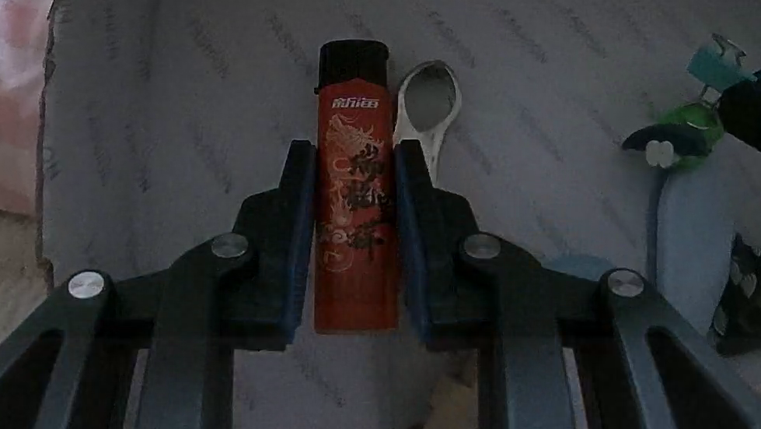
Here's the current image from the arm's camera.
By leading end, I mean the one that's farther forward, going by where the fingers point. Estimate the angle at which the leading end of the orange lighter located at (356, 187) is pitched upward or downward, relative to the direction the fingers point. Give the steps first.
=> Ends: upper (352, 39); lower (361, 334)
Axis, lower to upper (right, down, forward): x=-0.05, y=-0.98, z=0.17
Fingers: x=-0.06, y=-0.61, z=0.79
Result: 43 degrees up
